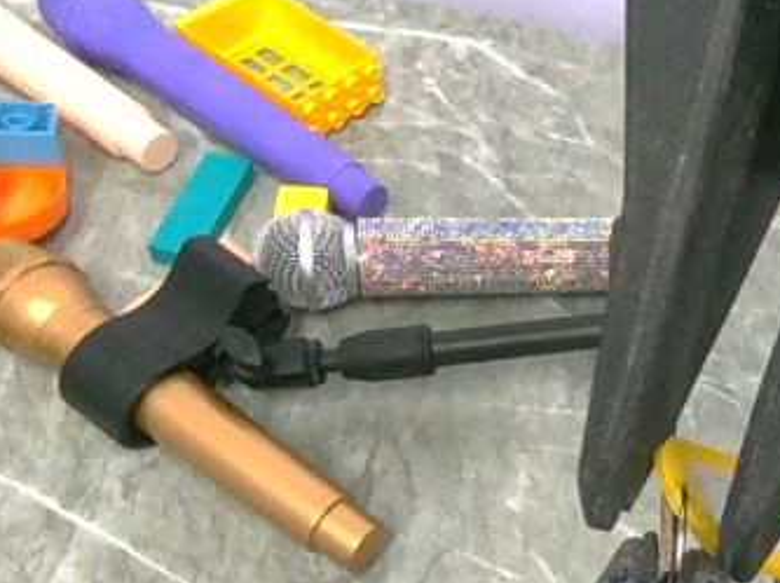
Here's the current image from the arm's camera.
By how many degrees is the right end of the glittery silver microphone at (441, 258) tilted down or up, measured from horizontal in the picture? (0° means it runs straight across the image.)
1 degree up

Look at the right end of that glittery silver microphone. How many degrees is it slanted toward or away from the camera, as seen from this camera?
6 degrees away from the camera

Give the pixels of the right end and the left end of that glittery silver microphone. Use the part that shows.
(613, 255) and (255, 261)

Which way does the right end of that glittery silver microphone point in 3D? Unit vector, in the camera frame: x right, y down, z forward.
[1.00, -0.05, 0.05]

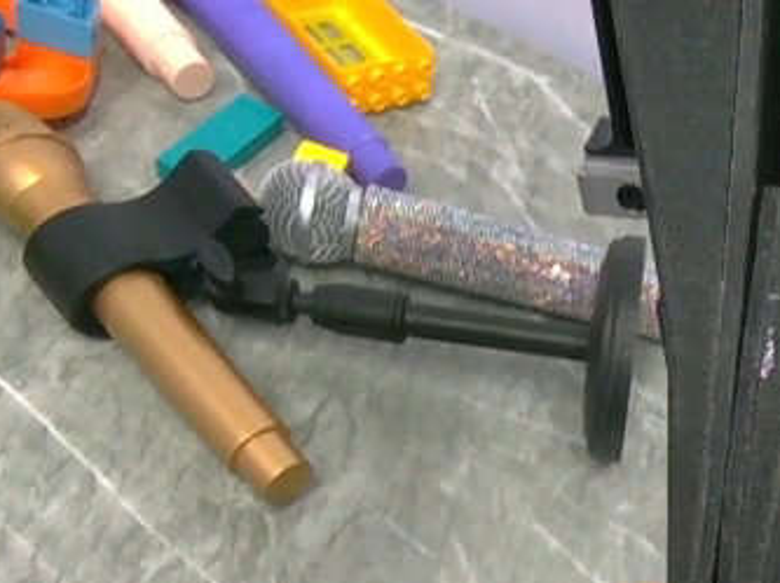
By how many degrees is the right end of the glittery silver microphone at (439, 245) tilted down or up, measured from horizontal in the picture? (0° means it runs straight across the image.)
15 degrees down

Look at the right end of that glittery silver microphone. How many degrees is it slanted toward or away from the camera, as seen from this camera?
3 degrees away from the camera

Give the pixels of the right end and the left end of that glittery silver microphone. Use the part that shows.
(599, 289) and (260, 198)

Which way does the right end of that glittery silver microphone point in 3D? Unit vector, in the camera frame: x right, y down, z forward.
[0.98, 0.21, 0.02]

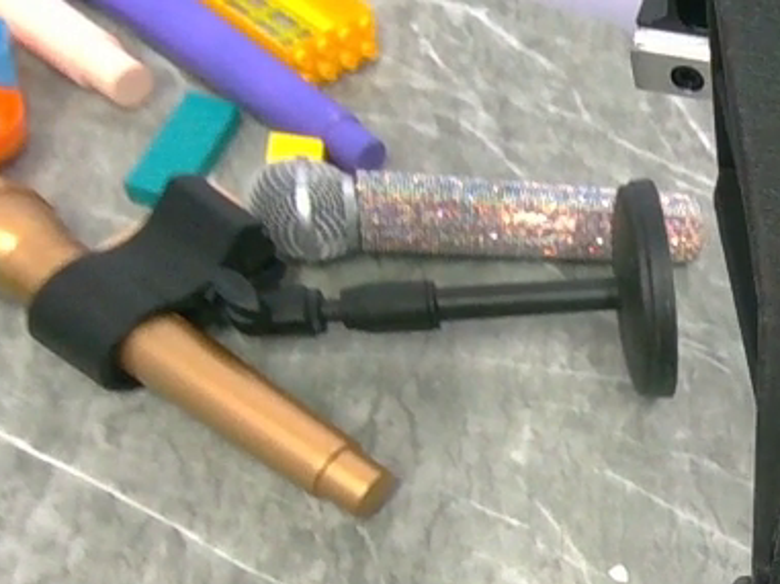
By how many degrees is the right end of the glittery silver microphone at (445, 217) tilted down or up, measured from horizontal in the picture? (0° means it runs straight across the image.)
2 degrees down

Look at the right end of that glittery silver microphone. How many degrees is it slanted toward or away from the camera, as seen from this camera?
7 degrees away from the camera

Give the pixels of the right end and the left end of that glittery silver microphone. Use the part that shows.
(615, 223) and (251, 209)

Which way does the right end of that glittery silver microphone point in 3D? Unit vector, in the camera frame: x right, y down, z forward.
[1.00, -0.05, 0.07]

